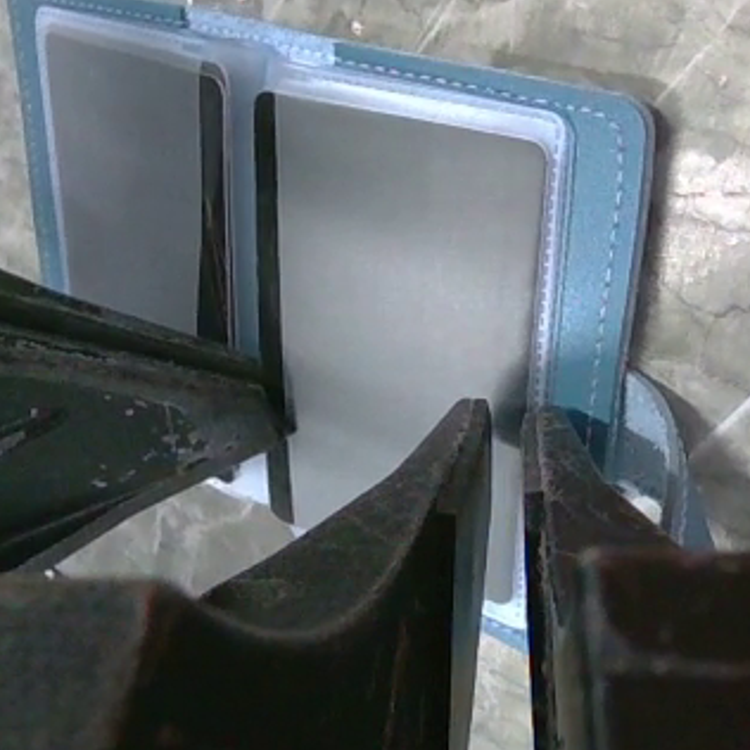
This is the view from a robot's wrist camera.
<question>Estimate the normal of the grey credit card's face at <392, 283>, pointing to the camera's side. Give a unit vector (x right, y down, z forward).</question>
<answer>[-0.65, 0.34, -0.69]</answer>
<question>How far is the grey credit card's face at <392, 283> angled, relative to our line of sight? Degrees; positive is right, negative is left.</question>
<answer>-41</answer>
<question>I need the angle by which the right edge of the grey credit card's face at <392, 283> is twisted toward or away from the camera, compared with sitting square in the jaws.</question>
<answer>toward by 31 degrees</answer>
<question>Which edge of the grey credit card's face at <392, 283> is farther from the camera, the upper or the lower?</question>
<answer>lower</answer>
